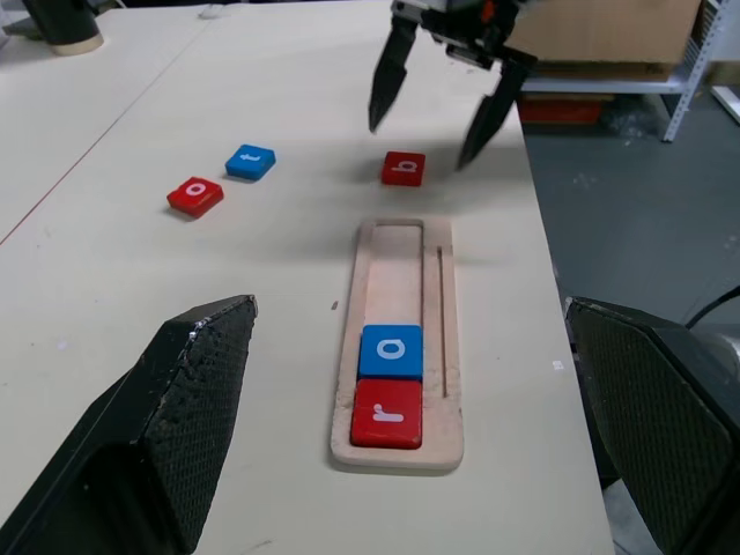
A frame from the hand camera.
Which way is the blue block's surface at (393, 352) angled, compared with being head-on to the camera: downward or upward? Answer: Up
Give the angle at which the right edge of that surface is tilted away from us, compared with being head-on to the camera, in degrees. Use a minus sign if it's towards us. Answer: 0
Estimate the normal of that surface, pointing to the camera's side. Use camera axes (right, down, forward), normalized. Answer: (-0.04, -0.66, -0.75)
